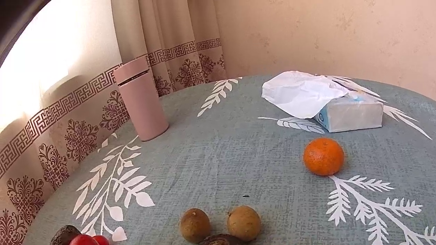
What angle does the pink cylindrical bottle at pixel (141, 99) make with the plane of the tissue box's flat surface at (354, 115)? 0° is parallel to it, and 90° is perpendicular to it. 1 degree
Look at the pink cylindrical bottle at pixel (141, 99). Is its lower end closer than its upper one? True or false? False
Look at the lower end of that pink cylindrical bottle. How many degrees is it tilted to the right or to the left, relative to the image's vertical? Right by 17 degrees
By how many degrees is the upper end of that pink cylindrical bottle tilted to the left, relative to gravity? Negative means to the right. -3
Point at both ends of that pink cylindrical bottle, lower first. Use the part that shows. (154, 137) and (130, 61)
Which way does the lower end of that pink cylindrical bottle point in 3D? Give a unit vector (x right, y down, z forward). (0.20, 0.91, 0.36)
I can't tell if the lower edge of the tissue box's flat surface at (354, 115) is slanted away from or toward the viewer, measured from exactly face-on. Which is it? Away
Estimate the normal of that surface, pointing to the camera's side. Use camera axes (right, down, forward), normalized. (0.04, 0.34, -0.94)
